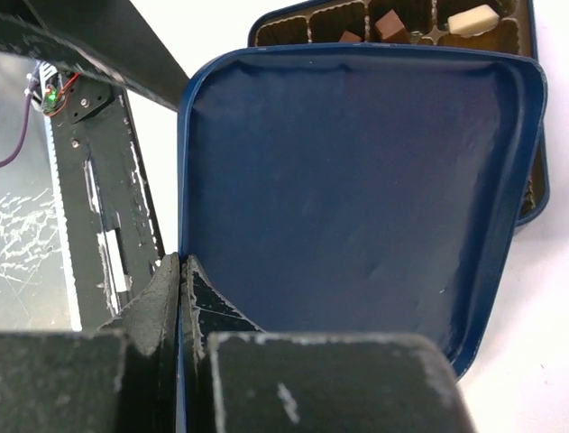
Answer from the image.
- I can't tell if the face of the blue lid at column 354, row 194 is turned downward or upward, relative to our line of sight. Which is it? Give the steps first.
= Normal (right, down, forward): (0.53, 0.29, -0.80)
Result: downward
